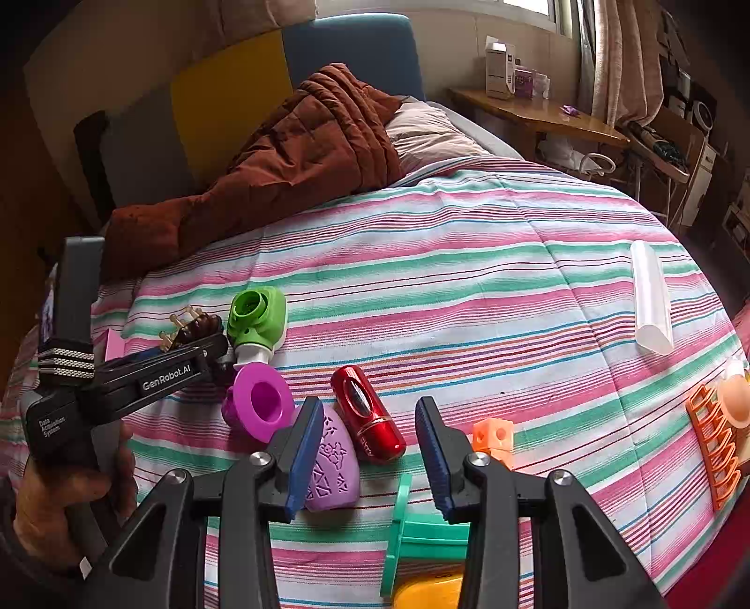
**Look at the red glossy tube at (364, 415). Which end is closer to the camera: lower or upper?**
the lower end

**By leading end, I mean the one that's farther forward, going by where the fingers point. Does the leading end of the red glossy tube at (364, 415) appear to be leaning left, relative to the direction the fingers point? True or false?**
true

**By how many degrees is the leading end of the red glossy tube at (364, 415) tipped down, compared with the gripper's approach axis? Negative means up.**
-37

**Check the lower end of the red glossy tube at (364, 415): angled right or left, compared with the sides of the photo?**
right

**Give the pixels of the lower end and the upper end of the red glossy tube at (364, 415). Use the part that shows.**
(389, 462) and (341, 367)

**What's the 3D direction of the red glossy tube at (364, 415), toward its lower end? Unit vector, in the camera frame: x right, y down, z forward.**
[0.44, 0.67, -0.60]

